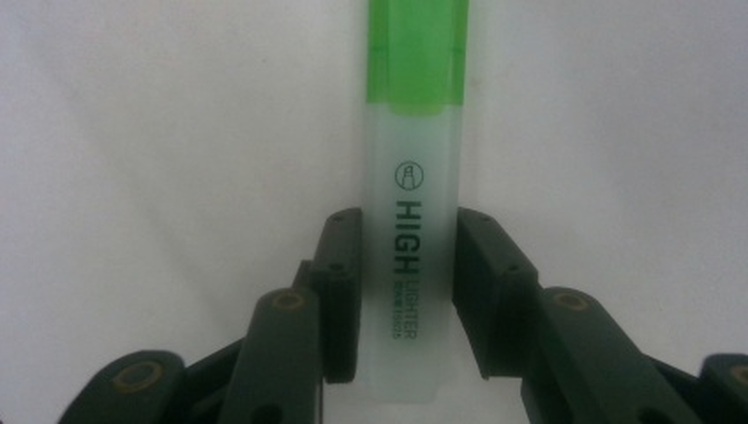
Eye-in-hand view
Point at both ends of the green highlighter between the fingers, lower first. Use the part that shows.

[403, 402] and [416, 0]

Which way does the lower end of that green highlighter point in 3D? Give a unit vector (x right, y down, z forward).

(-0.01, 0.98, 0.19)

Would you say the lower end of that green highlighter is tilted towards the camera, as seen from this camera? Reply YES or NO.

NO

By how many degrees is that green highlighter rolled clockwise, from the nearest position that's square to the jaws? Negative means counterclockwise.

0

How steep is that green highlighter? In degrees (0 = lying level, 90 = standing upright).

1 degree

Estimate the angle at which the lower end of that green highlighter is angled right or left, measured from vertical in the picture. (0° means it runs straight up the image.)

2 degrees left

